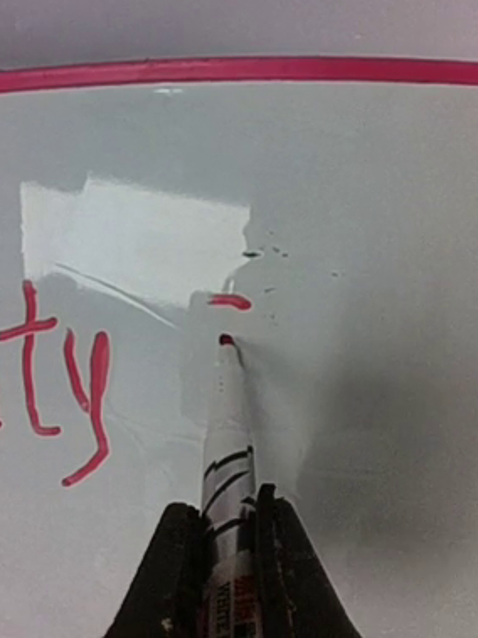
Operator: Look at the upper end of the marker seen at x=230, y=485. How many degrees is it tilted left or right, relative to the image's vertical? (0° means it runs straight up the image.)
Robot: 0 degrees
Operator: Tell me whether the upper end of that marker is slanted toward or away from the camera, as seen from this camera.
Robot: Away from the camera
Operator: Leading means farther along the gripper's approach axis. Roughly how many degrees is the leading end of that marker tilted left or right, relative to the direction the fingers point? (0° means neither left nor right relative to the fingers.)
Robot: 1 degree right
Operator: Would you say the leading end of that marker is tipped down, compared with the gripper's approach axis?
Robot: Yes
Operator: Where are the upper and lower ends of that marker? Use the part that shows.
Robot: x=231, y=334 and x=229, y=637
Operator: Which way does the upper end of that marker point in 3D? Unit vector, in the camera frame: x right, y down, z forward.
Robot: (-0.01, -0.41, 0.91)
